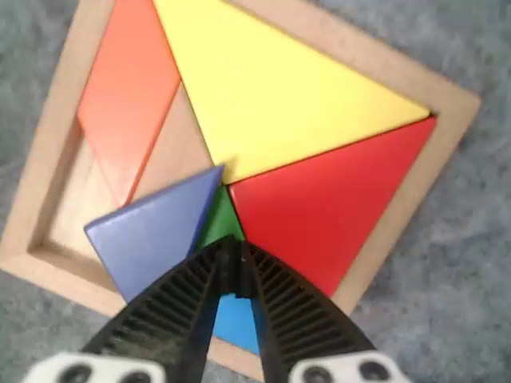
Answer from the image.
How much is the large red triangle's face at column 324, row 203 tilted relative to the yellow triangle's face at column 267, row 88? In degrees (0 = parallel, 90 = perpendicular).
1°.
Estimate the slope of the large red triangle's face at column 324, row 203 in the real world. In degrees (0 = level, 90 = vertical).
4°.
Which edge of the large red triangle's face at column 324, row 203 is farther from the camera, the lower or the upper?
Lower.
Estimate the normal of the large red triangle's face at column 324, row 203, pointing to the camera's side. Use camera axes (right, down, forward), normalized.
x=-0.05, y=0.25, z=-0.97
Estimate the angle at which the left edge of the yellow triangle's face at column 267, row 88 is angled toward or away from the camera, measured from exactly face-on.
Away by 1°.
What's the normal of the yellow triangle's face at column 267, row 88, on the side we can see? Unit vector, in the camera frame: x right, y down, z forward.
x=-0.05, y=0.24, z=-0.97
